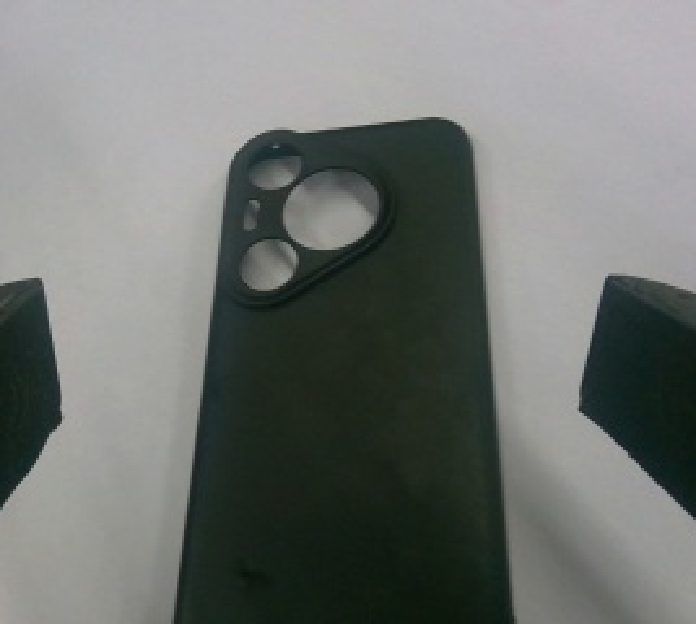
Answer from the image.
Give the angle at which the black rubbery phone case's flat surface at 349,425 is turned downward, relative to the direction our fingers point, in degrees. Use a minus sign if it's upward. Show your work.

Normal (right, down, forward): (-0.13, -0.41, -0.90)
Fingers: (-0.12, -0.31, 0.94)
Result: -43

